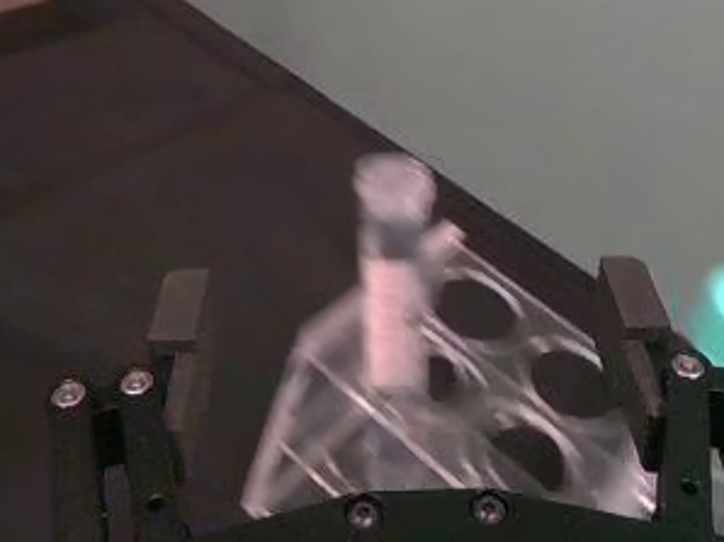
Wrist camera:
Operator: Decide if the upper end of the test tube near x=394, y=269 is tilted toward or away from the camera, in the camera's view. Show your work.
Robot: Ends: upper x=395, y=154; lower x=392, y=392
Axis, lower to upper (right, down, forward): x=-0.01, y=-0.73, z=-0.68
Result: Toward the camera
